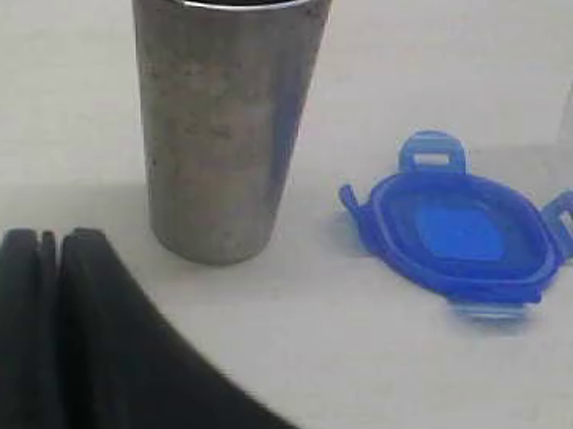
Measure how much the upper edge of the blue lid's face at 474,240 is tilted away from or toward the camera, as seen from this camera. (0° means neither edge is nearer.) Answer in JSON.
{"direction": "away", "degrees": 51}
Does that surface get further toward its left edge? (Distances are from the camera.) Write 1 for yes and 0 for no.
0
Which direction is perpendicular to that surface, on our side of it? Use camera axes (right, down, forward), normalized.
x=0.11, y=-0.77, z=-0.63
